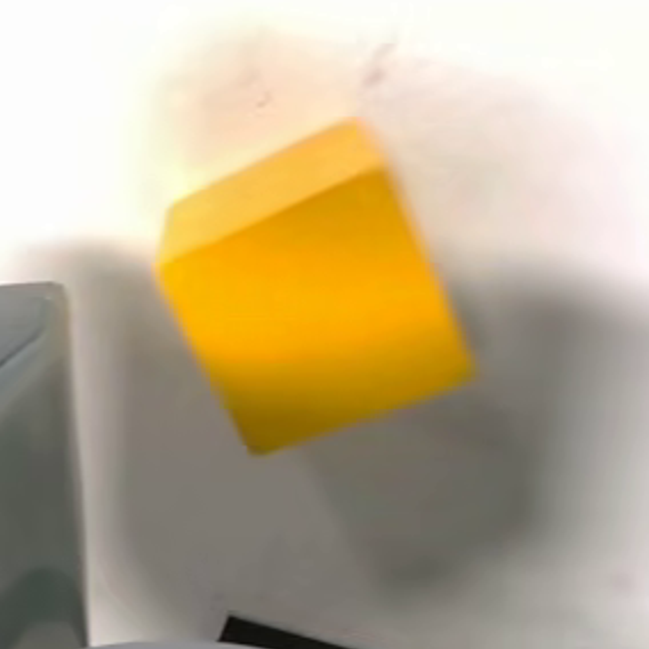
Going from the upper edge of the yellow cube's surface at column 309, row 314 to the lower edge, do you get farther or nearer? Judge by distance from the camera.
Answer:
farther
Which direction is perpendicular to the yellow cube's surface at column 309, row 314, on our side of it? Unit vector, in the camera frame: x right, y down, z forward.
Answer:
x=0.09, y=0.37, z=-0.92
